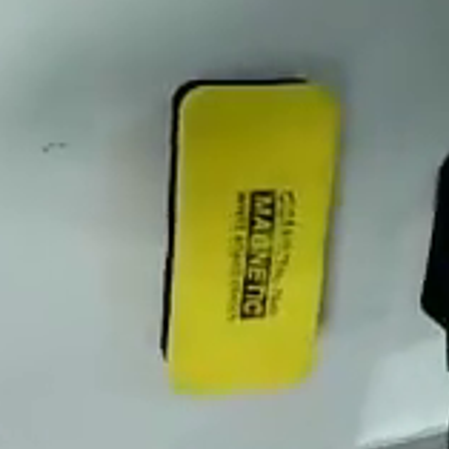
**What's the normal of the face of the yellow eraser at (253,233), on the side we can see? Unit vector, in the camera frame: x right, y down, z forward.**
[0.20, 0.30, -0.93]

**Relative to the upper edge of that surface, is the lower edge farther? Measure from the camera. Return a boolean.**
True

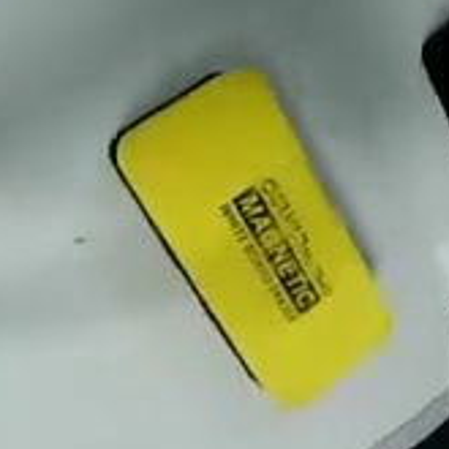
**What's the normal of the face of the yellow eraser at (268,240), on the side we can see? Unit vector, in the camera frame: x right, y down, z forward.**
[0.30, 0.16, -0.94]

